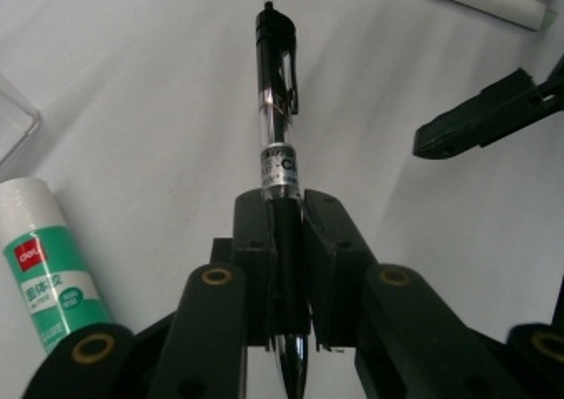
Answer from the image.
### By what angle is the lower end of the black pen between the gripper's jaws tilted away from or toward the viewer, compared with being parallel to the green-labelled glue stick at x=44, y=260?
13 deg toward

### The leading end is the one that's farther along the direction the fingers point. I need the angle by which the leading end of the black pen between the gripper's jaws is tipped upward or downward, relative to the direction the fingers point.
49 deg up

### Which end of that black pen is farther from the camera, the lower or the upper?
upper

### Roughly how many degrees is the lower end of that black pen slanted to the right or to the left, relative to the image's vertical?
4 deg right

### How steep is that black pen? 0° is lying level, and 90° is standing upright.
6 deg

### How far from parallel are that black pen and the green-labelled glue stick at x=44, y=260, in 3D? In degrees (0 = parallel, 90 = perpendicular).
31 deg

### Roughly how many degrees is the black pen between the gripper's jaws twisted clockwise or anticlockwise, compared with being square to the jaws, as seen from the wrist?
2 deg anticlockwise

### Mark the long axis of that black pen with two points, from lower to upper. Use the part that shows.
x=296, y=398 and x=269, y=2

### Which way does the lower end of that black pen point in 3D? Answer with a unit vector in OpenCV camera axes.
[0.06, 0.92, -0.40]

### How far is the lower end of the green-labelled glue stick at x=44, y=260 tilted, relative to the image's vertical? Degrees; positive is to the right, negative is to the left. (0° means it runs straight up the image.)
24

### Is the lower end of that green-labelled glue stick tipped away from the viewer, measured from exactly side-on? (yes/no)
no

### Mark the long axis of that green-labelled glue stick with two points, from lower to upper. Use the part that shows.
x=79, y=338 and x=8, y=181

